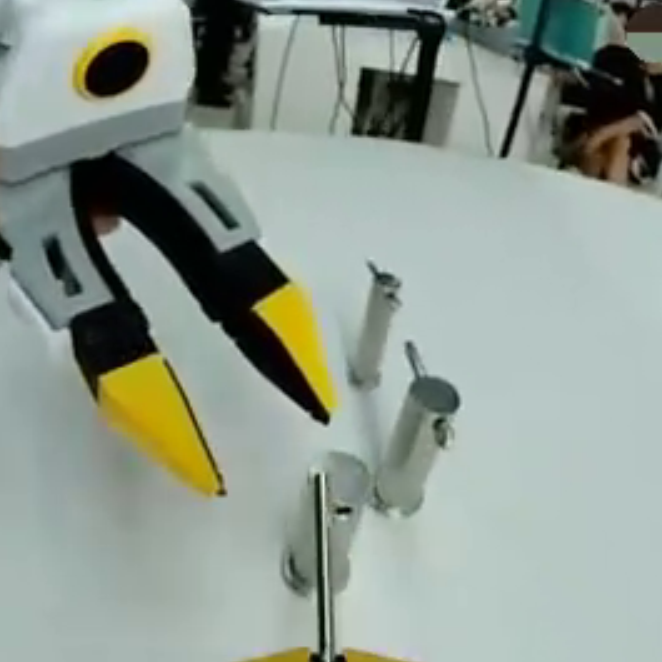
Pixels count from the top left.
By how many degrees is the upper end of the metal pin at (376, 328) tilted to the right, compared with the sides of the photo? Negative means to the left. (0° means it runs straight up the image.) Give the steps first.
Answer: Ends: upper (391, 267); lower (360, 388)
Result: 14
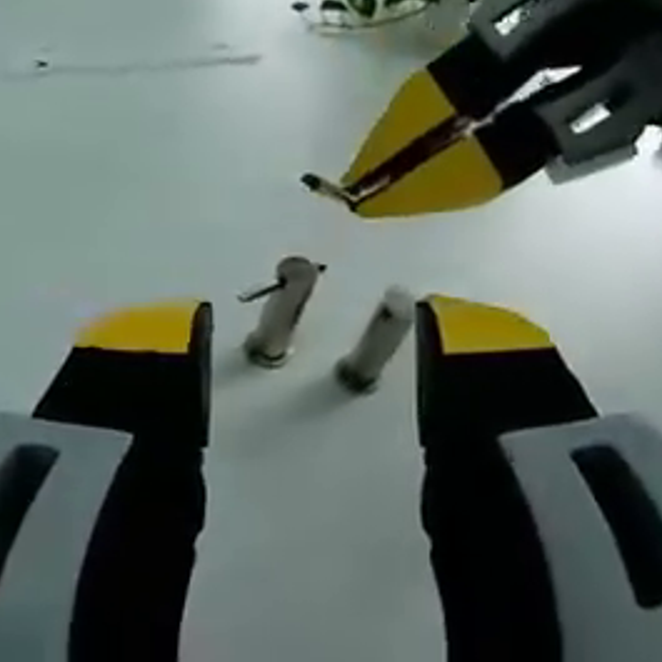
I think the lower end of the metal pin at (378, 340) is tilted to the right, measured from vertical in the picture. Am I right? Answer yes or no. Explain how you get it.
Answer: Ends: lower (348, 389); upper (408, 291)
Result: No.
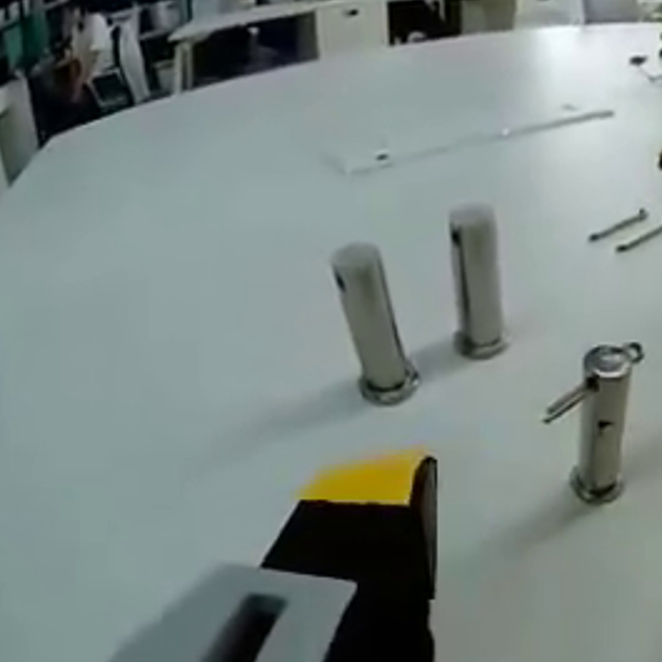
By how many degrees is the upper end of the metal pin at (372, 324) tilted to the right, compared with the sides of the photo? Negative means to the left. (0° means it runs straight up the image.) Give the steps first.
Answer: Ends: upper (352, 245); lower (395, 403)
Result: -15
